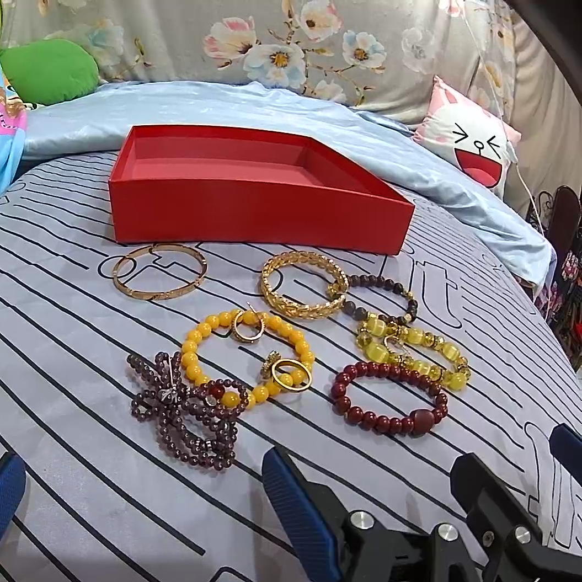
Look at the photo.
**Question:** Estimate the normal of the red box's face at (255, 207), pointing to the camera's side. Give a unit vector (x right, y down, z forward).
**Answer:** (0.27, 0.63, -0.73)

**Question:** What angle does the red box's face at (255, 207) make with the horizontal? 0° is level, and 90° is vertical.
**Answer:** 89°

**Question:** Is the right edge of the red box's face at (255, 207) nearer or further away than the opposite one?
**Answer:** further away

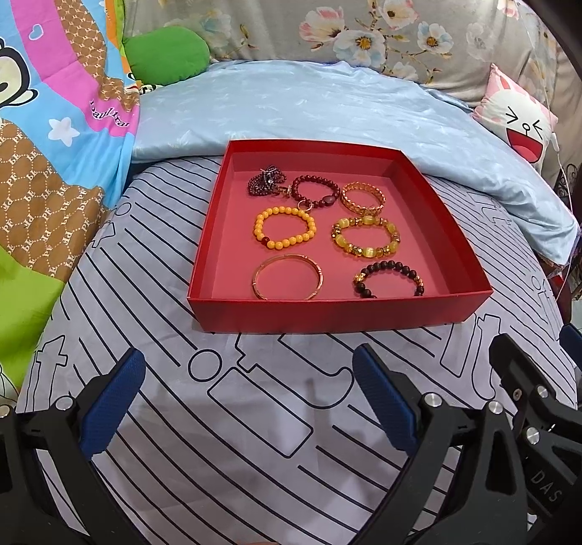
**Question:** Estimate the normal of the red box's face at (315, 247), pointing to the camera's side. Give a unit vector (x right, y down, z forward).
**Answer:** (0.07, -0.60, -0.79)

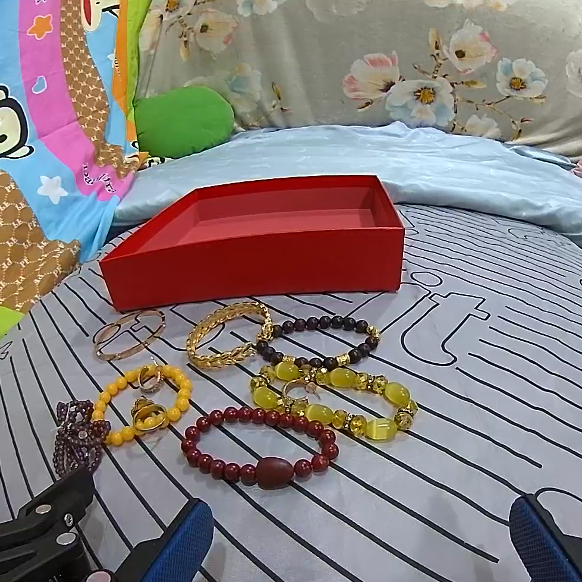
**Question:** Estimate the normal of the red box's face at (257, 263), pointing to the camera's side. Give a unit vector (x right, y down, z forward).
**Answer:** (-0.10, 0.50, -0.86)

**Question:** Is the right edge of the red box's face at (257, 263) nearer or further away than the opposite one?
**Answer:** nearer

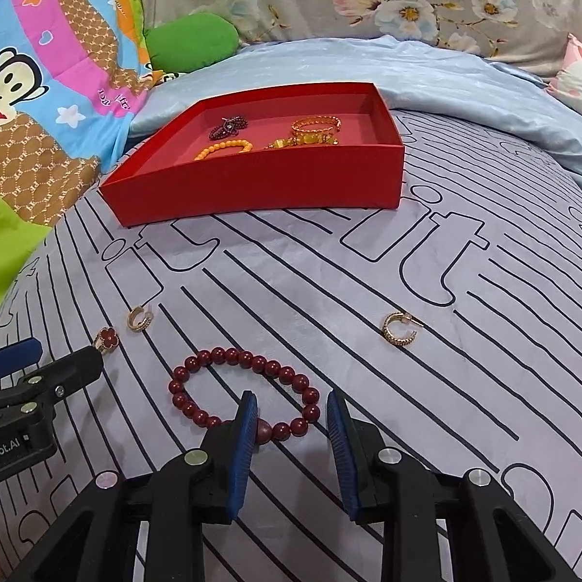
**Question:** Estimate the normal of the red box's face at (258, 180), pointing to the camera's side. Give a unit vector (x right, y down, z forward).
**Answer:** (-0.13, 0.80, -0.59)

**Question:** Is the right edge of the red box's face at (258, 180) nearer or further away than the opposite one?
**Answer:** nearer

